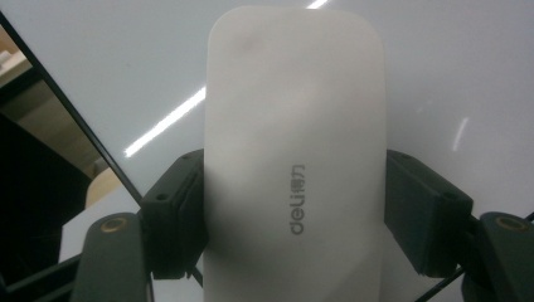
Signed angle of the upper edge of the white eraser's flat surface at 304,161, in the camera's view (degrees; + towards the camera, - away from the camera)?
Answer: 0
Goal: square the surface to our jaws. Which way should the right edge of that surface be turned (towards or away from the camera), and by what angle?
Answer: turn it towards the camera by 2°
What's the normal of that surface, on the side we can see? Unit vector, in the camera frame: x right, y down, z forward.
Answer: x=0.04, y=-0.04, z=-1.00
